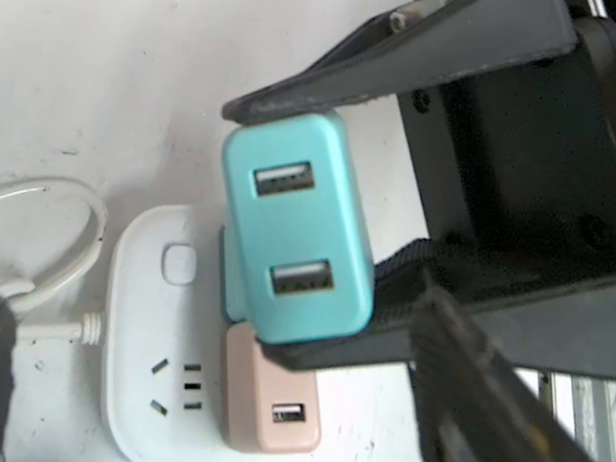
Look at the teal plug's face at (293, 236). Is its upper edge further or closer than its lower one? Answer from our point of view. Closer
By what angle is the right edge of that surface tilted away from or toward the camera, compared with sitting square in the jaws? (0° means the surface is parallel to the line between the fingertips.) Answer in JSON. {"direction": "toward", "degrees": 12}
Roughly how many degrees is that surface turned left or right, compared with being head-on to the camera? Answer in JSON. {"direction": "left", "degrees": 4}
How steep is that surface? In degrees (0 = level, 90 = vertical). 35°
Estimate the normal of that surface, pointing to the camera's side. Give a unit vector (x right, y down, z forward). (-0.04, 0.22, -0.97)
